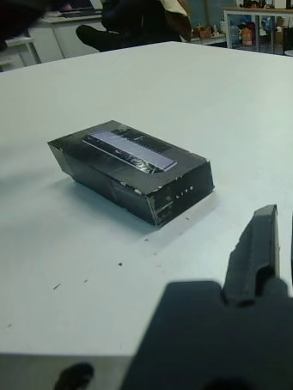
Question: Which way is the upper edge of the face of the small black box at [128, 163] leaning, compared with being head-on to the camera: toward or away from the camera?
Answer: away

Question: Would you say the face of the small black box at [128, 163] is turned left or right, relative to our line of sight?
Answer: left

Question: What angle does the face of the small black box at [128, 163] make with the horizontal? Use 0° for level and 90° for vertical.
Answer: 3°

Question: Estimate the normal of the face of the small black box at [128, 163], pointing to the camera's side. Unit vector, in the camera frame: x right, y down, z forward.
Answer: [-0.28, -0.78, -0.56]

